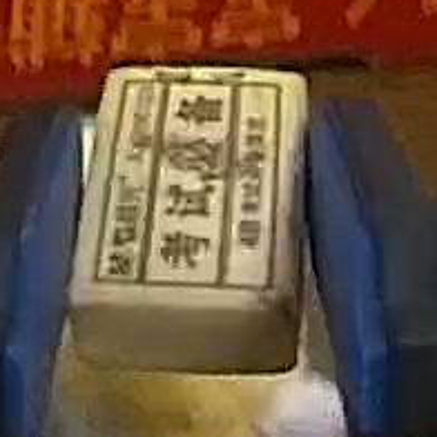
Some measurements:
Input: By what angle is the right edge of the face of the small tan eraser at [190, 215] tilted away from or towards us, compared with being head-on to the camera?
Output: 2° towards
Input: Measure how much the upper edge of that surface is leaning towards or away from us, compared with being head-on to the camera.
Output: 39° away
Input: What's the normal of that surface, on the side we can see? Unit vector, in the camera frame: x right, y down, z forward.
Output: [-0.01, -0.63, -0.78]
